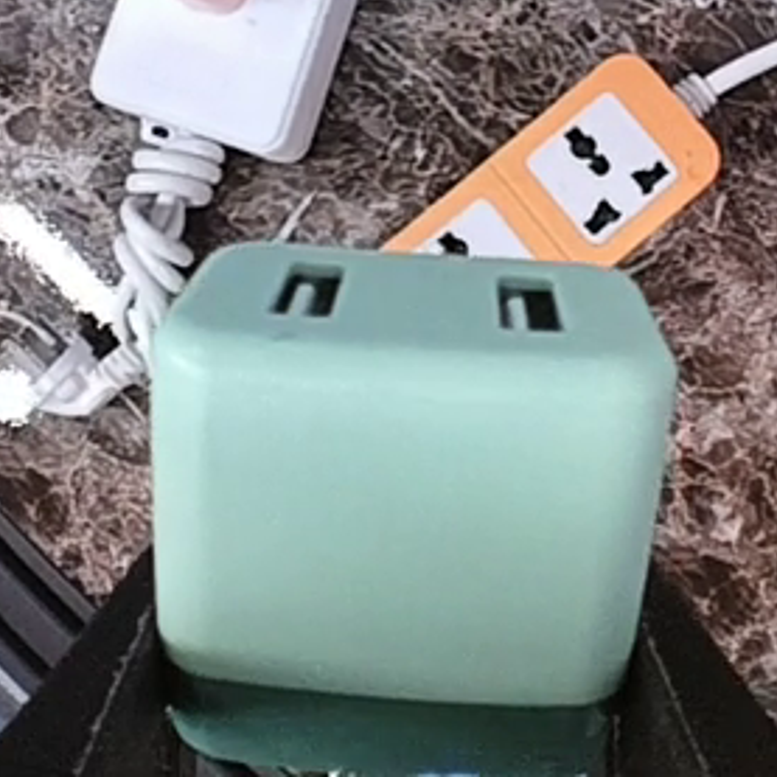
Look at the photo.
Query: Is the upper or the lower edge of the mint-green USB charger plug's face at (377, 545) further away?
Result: The lower edge.
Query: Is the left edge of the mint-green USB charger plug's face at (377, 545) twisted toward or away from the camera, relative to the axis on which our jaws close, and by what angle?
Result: 6 degrees away from the camera.
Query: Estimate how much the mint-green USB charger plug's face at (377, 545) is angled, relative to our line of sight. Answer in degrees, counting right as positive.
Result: -8
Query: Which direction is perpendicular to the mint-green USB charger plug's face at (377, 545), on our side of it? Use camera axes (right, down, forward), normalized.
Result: x=-0.11, y=0.36, z=-0.92
